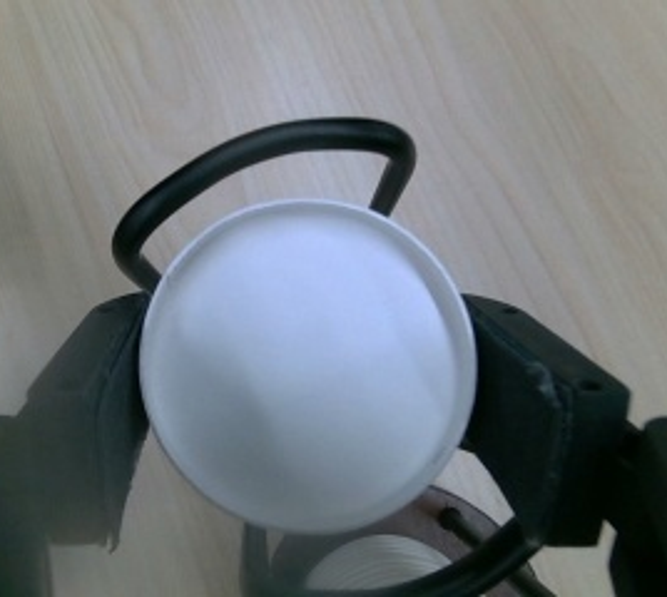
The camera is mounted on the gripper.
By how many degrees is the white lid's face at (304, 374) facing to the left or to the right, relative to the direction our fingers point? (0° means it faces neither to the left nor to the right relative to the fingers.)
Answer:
to the left by 2 degrees
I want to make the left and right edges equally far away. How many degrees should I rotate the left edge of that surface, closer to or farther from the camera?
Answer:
turn it farther from the camera by 4 degrees
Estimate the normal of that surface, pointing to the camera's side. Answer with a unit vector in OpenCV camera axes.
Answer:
(0.12, -0.16, -0.98)
